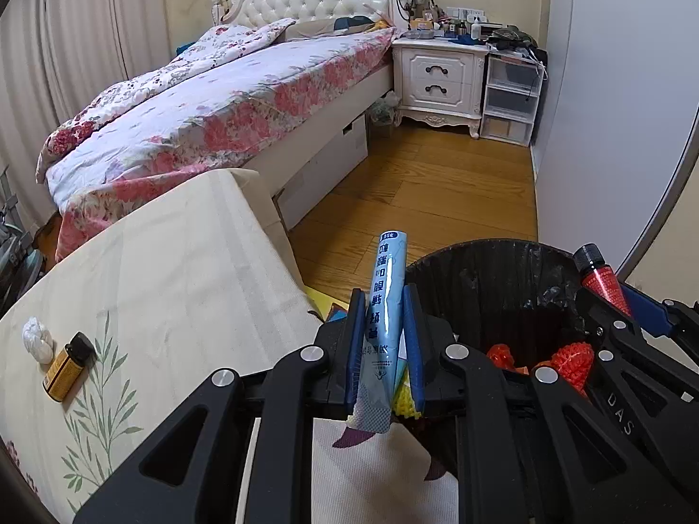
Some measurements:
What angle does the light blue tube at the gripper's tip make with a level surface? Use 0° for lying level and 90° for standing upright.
3 degrees.
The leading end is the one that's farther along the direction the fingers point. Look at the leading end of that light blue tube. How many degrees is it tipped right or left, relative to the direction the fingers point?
Right by 7 degrees.
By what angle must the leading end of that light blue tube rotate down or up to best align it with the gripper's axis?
Turn it down by 32 degrees.
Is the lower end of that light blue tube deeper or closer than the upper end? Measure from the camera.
Closer.
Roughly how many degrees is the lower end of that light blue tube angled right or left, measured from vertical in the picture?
Left by 6 degrees.
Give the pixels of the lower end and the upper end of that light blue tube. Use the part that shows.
[373, 432] and [394, 230]
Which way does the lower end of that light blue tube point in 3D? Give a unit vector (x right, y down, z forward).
[-0.17, 0.81, -0.56]
